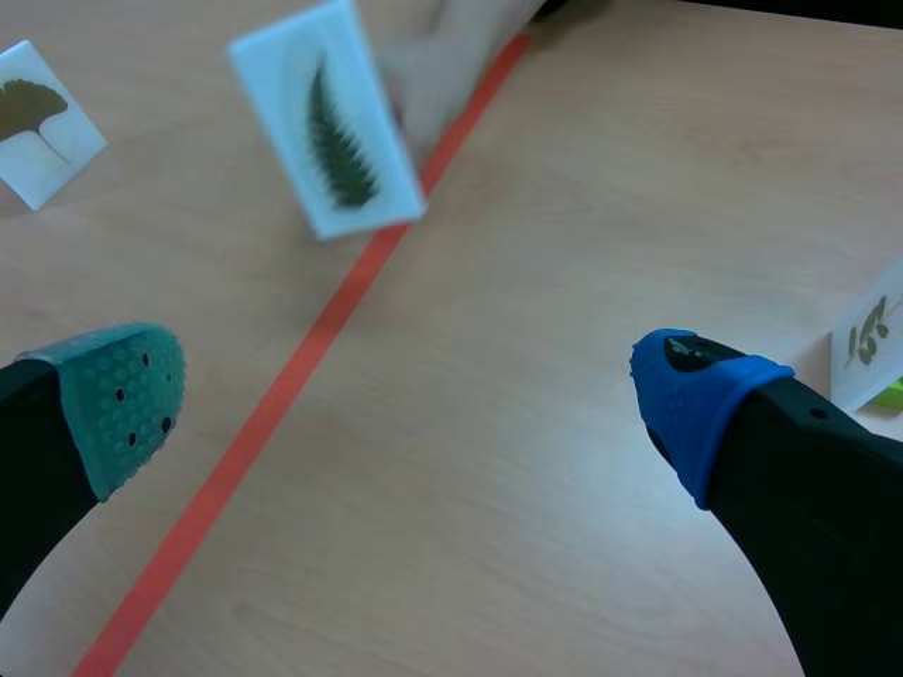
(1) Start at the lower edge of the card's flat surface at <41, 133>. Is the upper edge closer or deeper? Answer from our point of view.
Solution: closer
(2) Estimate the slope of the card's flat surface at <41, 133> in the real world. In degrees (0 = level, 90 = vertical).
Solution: 88°
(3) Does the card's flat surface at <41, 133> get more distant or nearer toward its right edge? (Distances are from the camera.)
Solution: more distant
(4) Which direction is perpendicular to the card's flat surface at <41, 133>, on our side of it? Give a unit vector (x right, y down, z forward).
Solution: x=0.91, y=0.33, z=-0.26
